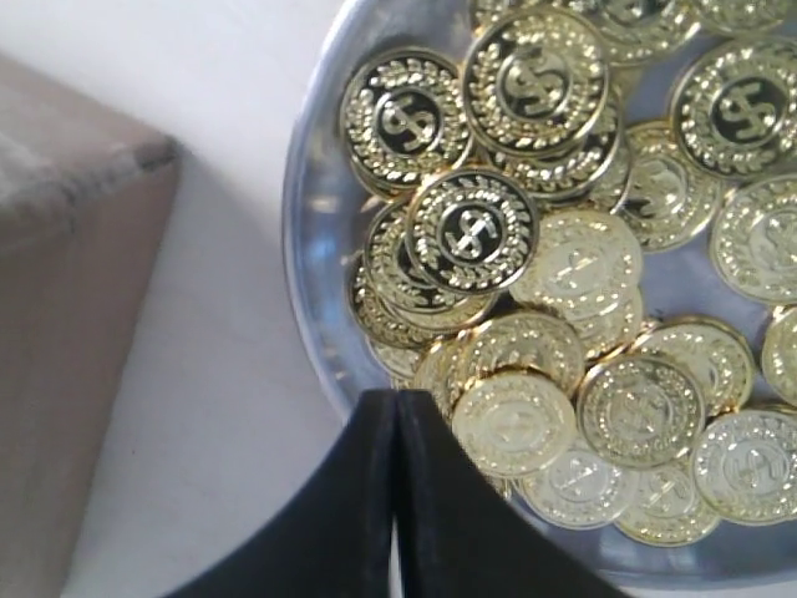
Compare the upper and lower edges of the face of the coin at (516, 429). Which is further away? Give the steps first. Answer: Normal (right, down, forward): [-0.06, 0.27, -0.96]
Result: lower
